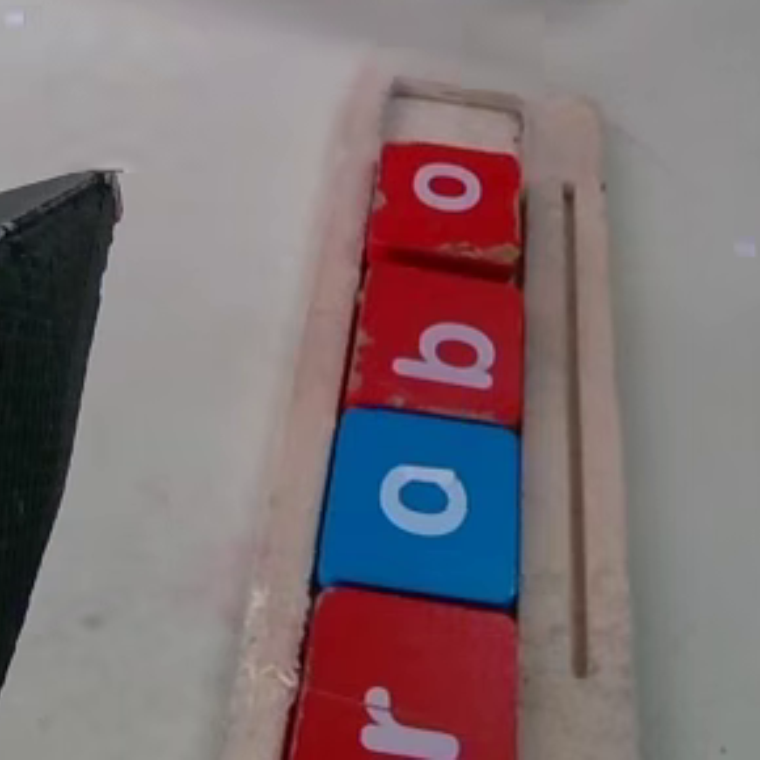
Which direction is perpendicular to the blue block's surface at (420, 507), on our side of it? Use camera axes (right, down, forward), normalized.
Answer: (0.09, -0.55, -0.83)
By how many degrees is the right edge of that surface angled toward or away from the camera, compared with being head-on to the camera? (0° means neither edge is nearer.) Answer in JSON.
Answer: {"direction": "away", "degrees": 8}
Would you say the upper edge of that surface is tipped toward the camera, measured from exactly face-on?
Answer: no
